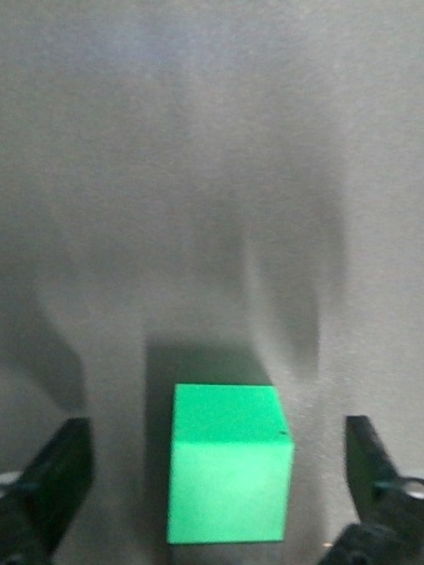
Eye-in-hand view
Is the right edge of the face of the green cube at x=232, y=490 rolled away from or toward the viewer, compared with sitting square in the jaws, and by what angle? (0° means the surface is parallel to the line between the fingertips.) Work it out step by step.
Normal (right, down, forward): (0.05, 0.20, -0.98)
Line between the fingertips: (1.00, -0.02, -0.08)
Result: away by 8°
